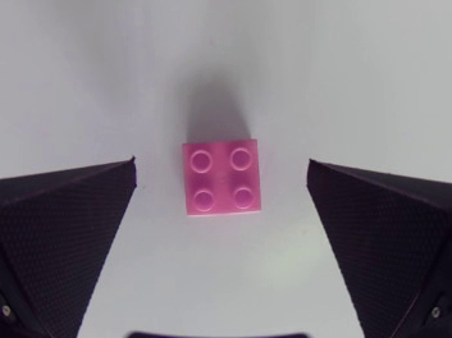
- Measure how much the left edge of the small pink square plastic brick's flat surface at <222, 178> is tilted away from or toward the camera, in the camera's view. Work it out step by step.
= Normal (right, down, forward): (0.02, 0.09, -1.00)
Result: Toward the camera by 1 degree.
